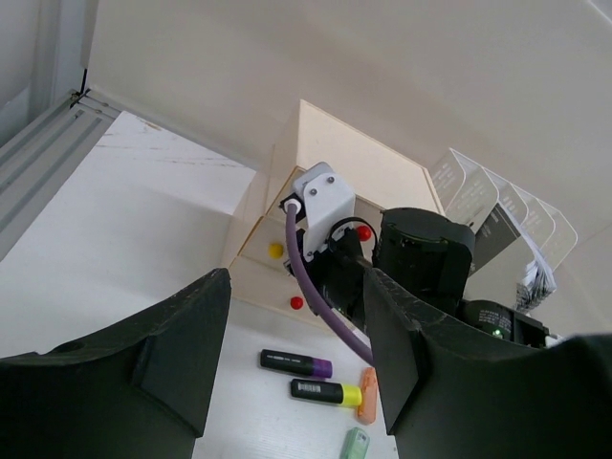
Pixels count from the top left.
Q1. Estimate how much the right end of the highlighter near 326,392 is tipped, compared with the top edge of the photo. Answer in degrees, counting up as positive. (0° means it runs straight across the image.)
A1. -7

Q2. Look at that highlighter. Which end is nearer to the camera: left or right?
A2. Left.

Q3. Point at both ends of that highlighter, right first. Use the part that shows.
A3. 362,396 and 290,387

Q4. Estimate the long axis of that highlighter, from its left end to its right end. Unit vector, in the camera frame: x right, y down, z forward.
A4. (0.89, 0.27, 0.37)

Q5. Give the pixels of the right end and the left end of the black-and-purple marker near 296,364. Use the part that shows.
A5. 332,371 and 259,356

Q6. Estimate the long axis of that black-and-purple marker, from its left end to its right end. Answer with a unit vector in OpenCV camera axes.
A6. (0.89, 0.31, 0.34)

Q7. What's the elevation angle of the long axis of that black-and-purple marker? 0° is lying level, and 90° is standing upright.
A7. 2°.

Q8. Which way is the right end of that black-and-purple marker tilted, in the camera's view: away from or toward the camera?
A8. Away.

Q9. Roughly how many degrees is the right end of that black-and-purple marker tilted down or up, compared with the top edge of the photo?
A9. Down by 11°.

